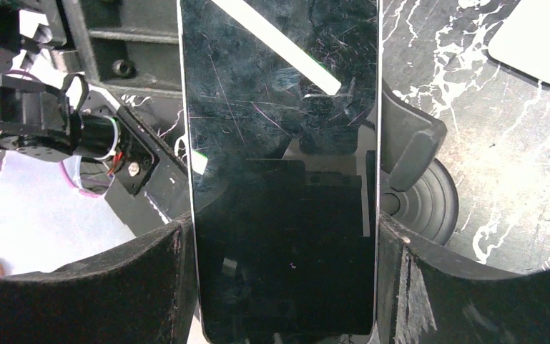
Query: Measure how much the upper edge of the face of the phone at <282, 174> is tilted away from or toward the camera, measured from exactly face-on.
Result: Toward the camera by 11 degrees
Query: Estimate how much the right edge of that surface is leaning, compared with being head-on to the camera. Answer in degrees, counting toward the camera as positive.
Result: 5
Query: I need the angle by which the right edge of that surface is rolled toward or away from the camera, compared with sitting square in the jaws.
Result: Toward the camera by 2 degrees
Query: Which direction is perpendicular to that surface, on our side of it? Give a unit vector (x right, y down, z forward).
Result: [-0.10, 0.18, -0.98]
